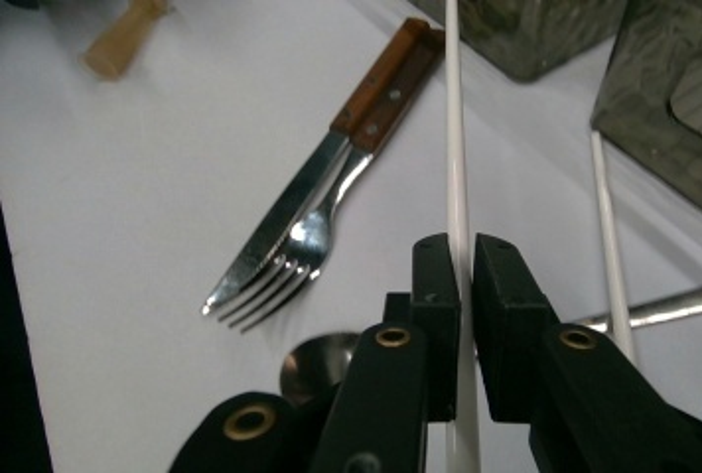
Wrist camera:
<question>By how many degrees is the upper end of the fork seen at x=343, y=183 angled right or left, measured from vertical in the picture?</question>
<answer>32 degrees right.</answer>
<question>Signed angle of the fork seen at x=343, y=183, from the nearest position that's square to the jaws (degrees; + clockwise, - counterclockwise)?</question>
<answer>32</answer>
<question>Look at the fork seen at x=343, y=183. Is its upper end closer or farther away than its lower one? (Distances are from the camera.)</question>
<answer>Farther away.</answer>
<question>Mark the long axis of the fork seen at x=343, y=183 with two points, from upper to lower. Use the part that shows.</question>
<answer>x=439, y=30 and x=249, y=336</answer>
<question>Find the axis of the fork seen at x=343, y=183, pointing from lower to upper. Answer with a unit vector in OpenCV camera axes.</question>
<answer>x=0.47, y=-0.82, z=0.32</answer>
